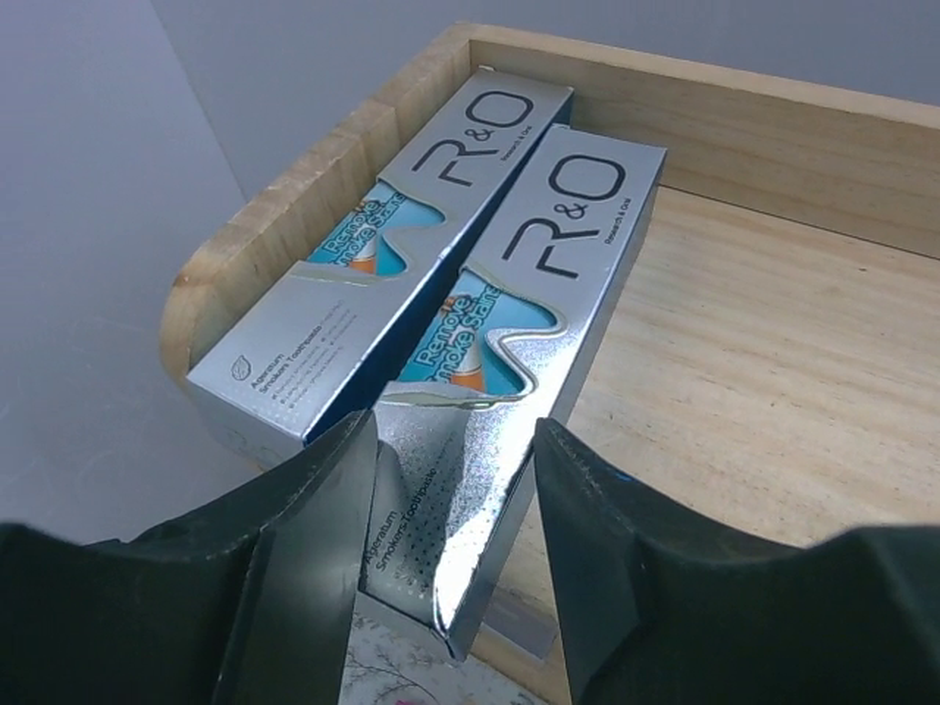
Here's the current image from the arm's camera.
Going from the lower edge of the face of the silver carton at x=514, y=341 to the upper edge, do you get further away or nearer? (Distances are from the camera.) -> further away
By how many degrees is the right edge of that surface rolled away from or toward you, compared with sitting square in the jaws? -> 4° toward
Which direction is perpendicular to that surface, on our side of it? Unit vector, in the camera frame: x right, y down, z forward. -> [-0.06, -0.59, -0.80]
